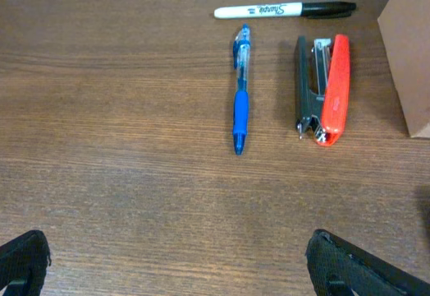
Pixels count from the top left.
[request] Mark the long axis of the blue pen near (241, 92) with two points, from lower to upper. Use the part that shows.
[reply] (240, 155) and (242, 24)
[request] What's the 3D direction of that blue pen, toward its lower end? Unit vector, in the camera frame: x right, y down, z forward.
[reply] x=-0.06, y=0.86, z=-0.51
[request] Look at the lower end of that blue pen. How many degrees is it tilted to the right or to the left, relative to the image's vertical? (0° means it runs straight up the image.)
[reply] 1° left
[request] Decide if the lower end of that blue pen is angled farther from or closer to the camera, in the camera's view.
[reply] closer
